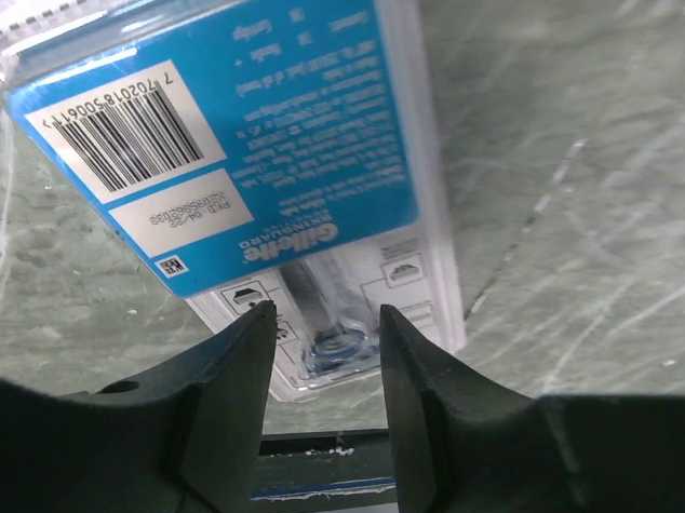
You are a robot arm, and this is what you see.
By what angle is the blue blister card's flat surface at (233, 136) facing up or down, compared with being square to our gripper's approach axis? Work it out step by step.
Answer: Normal (right, down, forward): [0.15, 0.68, -0.72]
Fingers: [0.02, -0.76, 0.65]
Result: 6 degrees up
